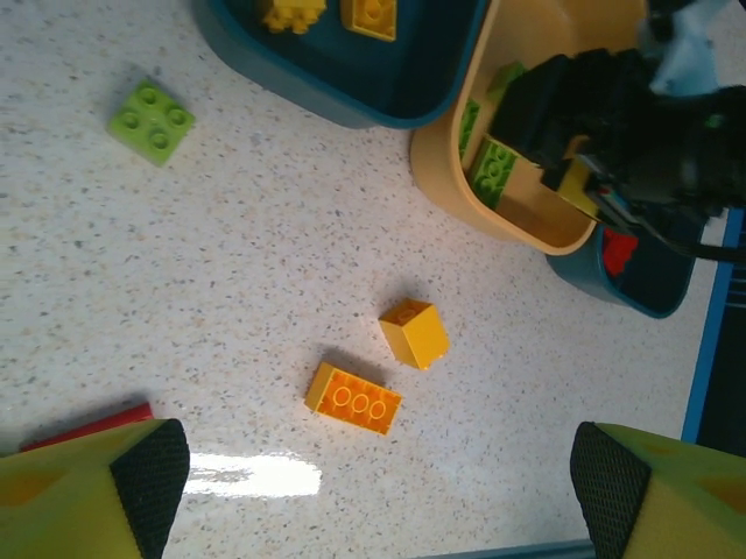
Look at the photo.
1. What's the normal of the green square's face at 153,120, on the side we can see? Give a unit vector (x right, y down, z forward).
(0.51, 0.08, -0.86)
